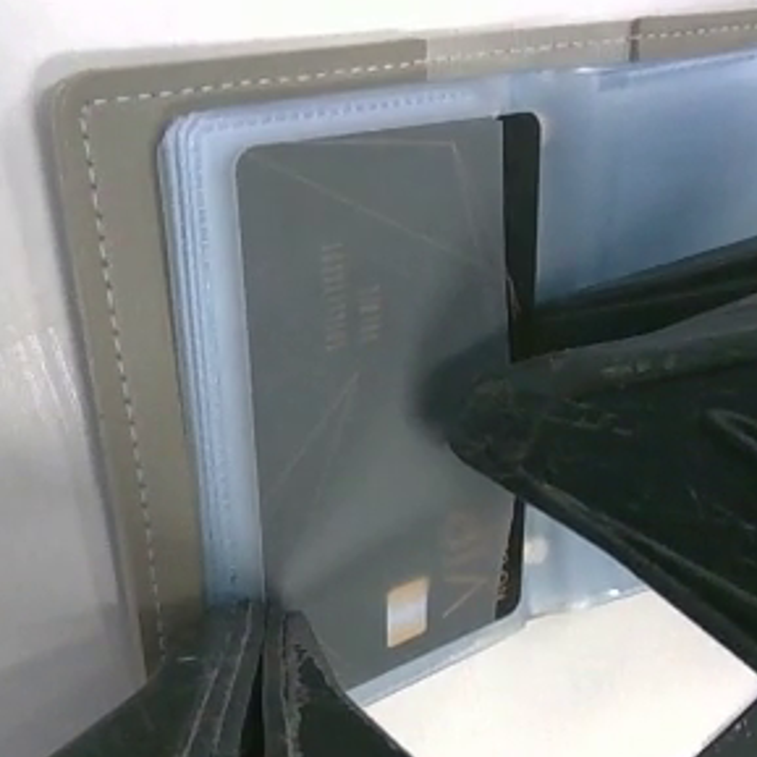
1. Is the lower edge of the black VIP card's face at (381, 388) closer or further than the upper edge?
Further
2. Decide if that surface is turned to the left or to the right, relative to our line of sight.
To the right
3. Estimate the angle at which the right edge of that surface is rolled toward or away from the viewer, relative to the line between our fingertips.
Away from the viewer by 33 deg
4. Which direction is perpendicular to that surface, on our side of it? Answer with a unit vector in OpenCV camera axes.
x=0.60, y=0.20, z=-0.78
